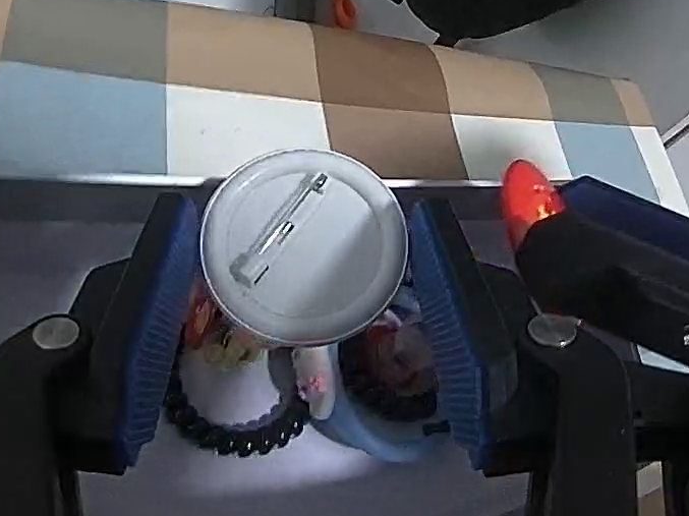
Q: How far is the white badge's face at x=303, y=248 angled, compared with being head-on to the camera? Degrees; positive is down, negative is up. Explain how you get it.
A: Normal (right, down, forward): (0.09, -0.25, -0.96)
Result: -15
